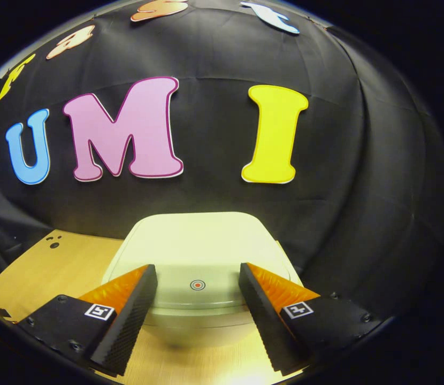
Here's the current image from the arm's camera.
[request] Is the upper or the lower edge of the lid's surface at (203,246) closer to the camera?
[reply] Lower.
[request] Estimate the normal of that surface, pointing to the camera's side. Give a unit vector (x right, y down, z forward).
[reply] [0.02, -0.94, -0.33]
